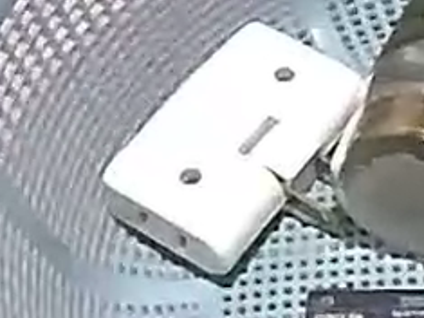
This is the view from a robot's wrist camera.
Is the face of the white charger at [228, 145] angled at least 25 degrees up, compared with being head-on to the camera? yes
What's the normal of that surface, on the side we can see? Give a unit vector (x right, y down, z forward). [-0.04, -0.59, -0.81]
